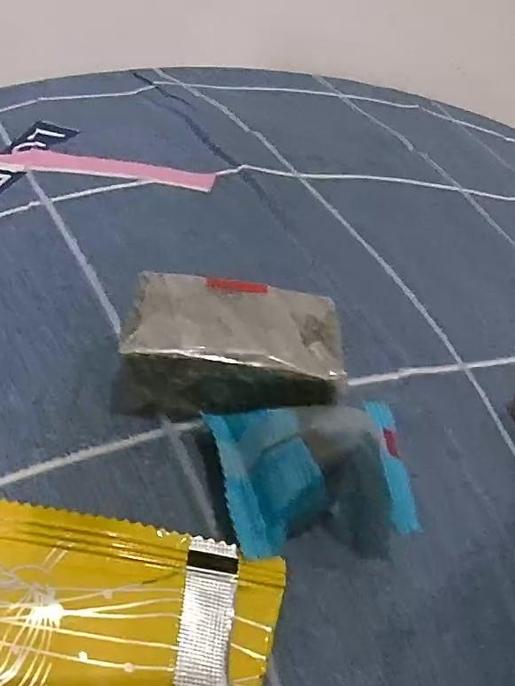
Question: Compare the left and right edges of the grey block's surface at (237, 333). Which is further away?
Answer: right

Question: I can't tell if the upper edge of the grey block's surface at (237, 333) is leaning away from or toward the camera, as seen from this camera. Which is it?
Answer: away

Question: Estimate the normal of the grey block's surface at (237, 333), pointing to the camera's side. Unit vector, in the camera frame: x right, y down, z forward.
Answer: x=0.21, y=-0.66, z=-0.72

